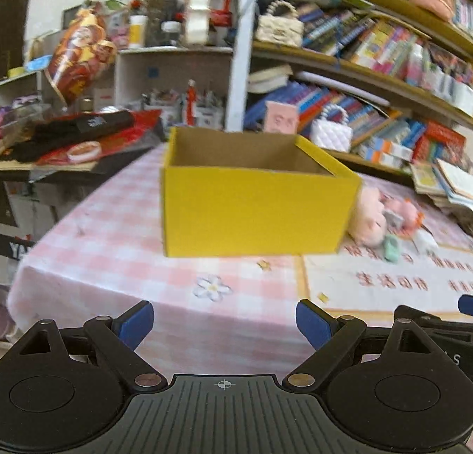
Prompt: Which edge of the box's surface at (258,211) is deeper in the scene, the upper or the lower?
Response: The lower edge

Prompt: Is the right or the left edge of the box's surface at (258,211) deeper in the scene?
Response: The right edge

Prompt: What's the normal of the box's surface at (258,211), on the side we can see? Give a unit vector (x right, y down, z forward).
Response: (0.17, 0.57, -0.81)

